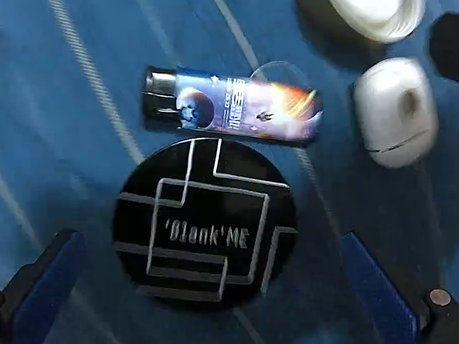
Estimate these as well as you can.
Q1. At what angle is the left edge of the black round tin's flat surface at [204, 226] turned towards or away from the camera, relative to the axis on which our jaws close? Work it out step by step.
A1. Normal (right, down, forward): x=0.19, y=0.18, z=-0.96
Line between the fingertips: x=1.00, y=0.00, z=0.07
Result: 7° towards

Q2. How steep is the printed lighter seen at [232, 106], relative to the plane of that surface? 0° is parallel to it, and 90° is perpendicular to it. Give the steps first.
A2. Ends: left [142, 93]; right [321, 122]
Axis, right to left (right, down, forward): x=-0.97, y=-0.11, z=-0.24
Other normal: x=0.19, y=0.18, z=-0.96
Result: 1°

